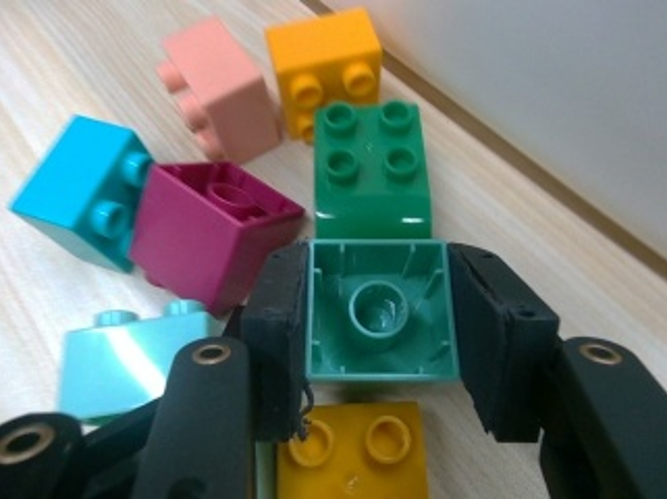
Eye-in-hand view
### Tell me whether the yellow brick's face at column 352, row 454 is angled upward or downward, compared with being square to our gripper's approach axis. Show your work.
Normal (right, down, forward): [-0.04, -0.41, -0.91]
Fingers: [0.00, -0.31, 0.95]
Result: up

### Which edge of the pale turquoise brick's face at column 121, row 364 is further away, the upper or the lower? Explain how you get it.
Normal (right, down, forward): [-0.06, -0.40, -0.92]
Result: upper

